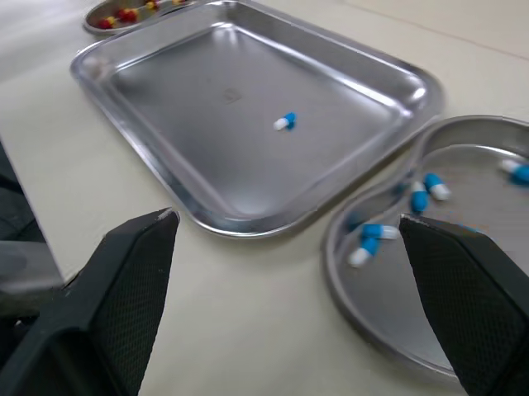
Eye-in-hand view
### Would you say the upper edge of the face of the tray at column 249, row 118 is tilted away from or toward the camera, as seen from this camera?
away from the camera

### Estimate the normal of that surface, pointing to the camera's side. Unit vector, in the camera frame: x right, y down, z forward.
[-0.11, -0.62, -0.78]

